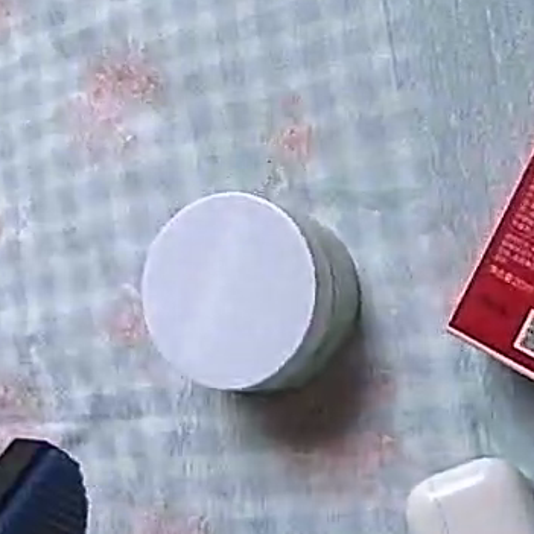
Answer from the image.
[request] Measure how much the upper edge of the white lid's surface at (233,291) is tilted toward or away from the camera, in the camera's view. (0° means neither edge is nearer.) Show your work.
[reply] Normal (right, down, forward): x=-0.41, y=-0.11, z=-0.90
Result: away from the camera by 5°
